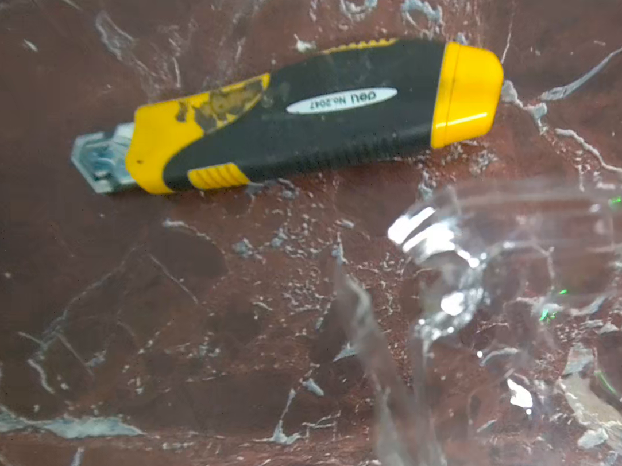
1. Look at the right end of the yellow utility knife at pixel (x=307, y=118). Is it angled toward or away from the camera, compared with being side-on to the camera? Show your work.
Ends: right (x=502, y=71); left (x=79, y=173)
Axis, left to right (right, down, forward): (0.94, -0.25, -0.23)
Result: toward
